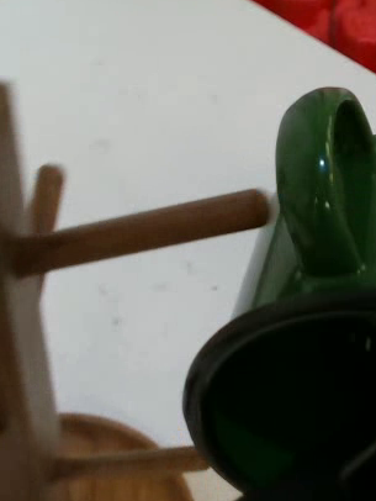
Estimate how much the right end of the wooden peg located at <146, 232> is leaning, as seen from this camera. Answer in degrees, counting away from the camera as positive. -26
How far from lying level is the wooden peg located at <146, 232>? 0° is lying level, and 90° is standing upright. 28 degrees
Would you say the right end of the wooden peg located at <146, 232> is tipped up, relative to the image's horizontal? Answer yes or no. Yes
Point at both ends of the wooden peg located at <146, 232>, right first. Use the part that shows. <268, 207> and <12, 261>
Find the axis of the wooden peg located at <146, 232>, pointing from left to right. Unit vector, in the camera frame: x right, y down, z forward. [0.90, -0.19, -0.39]
